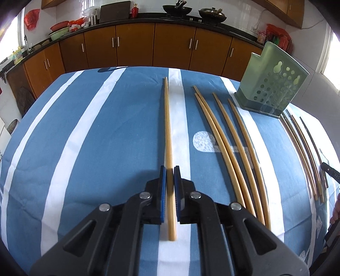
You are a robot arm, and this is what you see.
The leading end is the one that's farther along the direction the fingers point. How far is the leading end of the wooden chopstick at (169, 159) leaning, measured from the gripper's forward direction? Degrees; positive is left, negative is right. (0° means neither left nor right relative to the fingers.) 3
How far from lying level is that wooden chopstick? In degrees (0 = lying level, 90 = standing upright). 2°.
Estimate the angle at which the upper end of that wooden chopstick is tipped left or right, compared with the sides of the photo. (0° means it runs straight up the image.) 2° left.
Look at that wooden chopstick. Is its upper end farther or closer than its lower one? Farther.
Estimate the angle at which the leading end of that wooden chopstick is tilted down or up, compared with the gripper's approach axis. 36° up.
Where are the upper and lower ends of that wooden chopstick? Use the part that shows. (165, 77) and (172, 240)
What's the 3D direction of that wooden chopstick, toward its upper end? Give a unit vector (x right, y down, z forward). x=-0.04, y=-0.78, z=0.63
